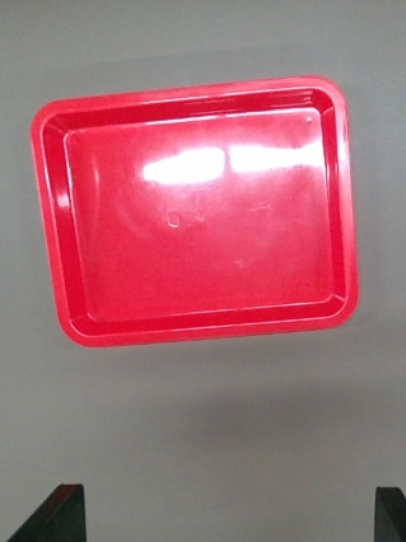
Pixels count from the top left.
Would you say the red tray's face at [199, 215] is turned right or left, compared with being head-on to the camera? left
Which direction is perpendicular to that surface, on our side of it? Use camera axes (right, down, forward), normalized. (-0.14, 0.08, -0.99)
